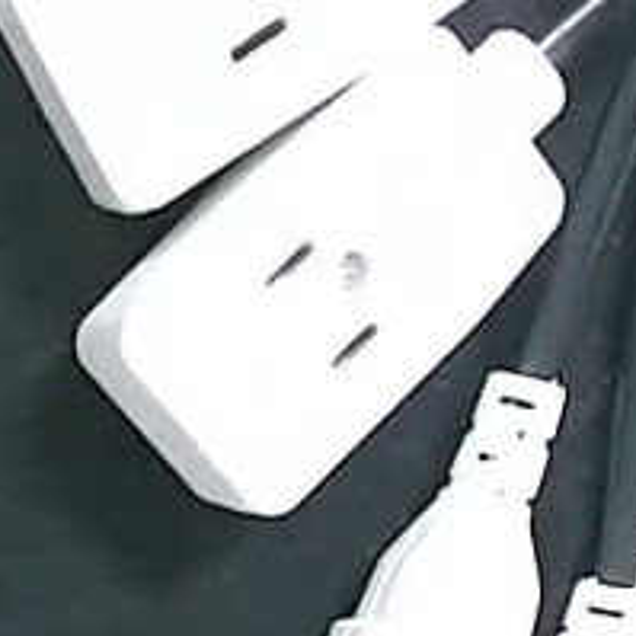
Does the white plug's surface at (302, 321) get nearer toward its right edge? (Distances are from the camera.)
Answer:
no
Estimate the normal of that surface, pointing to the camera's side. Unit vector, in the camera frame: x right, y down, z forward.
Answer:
(0.43, -0.02, -0.90)
